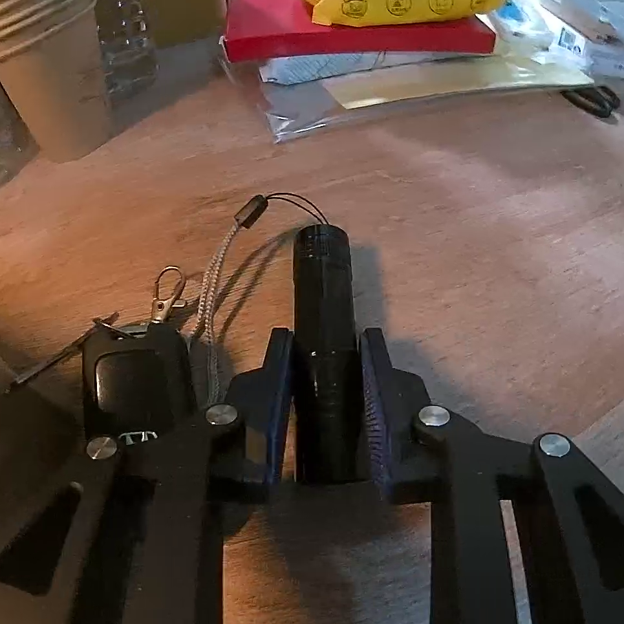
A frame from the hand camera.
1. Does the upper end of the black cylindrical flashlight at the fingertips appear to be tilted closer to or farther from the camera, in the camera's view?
farther
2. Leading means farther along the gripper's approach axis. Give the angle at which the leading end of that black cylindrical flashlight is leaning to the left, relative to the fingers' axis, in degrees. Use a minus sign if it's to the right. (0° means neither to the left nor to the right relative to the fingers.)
3
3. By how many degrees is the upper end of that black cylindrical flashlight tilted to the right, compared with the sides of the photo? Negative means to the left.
-3
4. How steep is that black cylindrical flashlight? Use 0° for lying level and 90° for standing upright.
1 degree
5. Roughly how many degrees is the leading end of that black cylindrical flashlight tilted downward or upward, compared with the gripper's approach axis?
35 degrees up
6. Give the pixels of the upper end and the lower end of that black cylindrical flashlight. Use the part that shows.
<320, 222> and <332, 484>
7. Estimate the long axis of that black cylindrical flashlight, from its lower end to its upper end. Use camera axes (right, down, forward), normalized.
x=-0.02, y=-0.87, z=0.49
